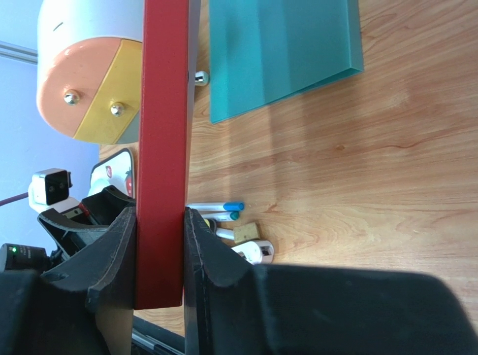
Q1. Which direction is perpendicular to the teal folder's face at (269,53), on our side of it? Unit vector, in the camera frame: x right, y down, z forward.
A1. x=-0.75, y=-0.05, z=-0.66

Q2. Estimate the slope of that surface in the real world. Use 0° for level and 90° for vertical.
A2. 5 degrees

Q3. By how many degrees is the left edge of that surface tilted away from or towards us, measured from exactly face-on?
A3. 47 degrees away

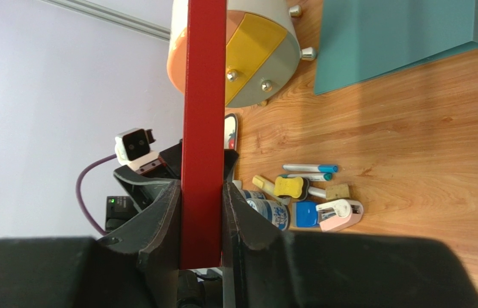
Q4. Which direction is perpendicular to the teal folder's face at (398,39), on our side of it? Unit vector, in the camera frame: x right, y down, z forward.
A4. x=-0.90, y=-0.15, z=-0.41

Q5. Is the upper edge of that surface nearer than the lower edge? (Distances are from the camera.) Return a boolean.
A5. false

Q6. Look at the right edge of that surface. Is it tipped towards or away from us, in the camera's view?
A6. towards

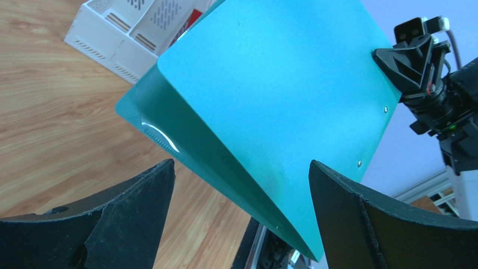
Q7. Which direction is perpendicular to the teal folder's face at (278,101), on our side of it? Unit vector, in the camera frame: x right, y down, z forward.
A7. x=0.58, y=-0.16, z=-0.80

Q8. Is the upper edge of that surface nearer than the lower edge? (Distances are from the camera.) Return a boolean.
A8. false

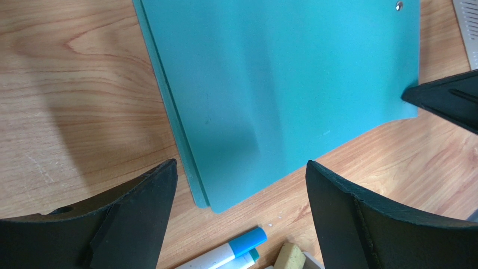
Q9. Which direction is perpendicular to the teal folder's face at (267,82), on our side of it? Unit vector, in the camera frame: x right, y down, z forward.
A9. x=0.44, y=0.19, z=-0.88

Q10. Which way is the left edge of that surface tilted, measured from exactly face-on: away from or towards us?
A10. towards

